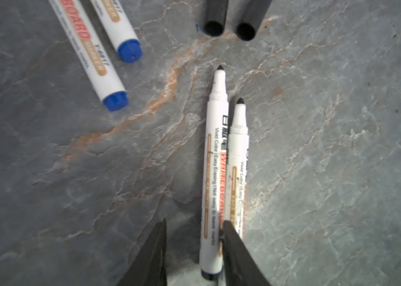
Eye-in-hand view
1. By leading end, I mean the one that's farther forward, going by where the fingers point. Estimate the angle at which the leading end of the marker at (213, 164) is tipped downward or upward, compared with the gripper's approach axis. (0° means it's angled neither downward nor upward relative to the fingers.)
62 degrees up.
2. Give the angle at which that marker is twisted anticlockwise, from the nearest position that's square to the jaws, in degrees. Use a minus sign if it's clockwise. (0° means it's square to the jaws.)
-4
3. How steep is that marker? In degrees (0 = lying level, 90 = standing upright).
1 degree.
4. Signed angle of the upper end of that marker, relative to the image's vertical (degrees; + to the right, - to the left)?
3
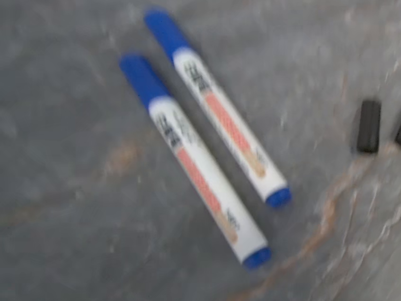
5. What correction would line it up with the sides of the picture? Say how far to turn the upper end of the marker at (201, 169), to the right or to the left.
Turn it 33 degrees right.
